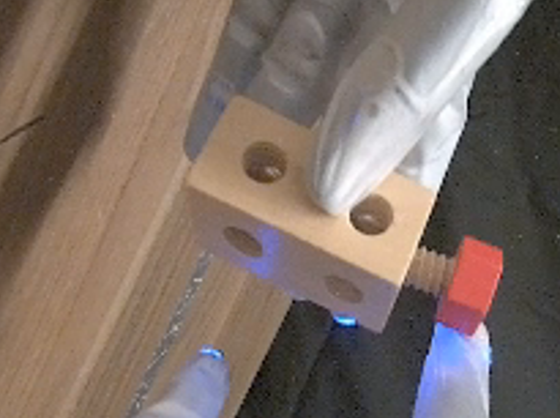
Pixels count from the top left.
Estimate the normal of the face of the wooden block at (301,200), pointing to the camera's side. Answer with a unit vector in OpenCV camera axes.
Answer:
[0.02, -0.50, -0.87]
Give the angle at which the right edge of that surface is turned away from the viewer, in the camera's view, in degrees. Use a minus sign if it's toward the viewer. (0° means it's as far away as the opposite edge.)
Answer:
3
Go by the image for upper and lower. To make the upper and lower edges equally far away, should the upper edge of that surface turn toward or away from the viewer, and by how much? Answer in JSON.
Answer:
{"turn": "toward", "degrees": 31}
